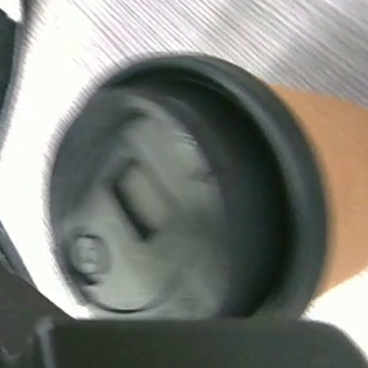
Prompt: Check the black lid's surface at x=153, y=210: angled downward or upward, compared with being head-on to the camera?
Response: down

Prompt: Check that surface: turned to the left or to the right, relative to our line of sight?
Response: left

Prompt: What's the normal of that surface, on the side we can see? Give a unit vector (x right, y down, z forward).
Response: x=-0.64, y=0.12, z=-0.76

